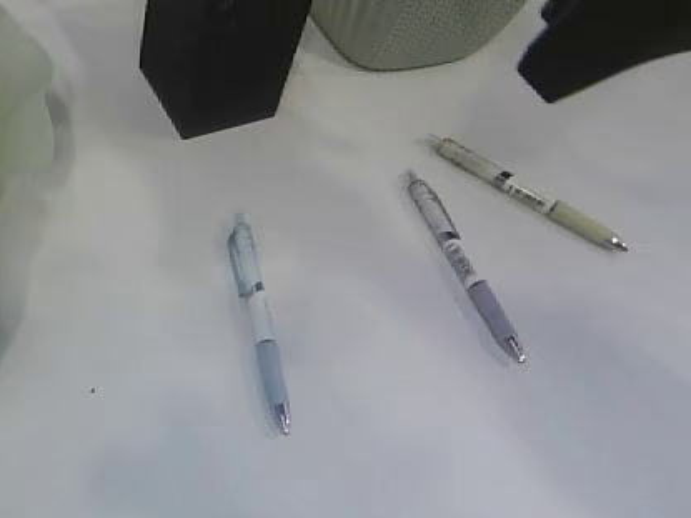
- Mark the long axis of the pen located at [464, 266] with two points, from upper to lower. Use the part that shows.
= [409, 171] and [520, 363]
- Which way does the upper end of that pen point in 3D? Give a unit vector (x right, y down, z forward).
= (-0.38, -0.77, 0.50)
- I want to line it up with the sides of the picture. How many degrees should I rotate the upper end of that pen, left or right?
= turn it 30 degrees right
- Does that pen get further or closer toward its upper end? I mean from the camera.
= further
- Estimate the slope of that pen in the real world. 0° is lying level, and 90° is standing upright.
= 2 degrees
